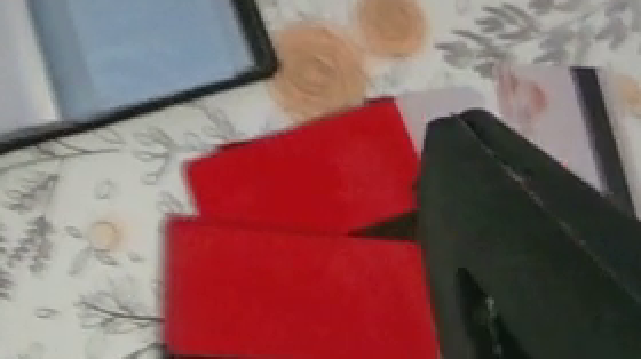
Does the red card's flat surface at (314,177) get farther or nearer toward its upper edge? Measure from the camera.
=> Farther.
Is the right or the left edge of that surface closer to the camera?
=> Left.
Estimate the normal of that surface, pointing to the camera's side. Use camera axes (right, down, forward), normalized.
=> (0.43, -0.17, -0.89)
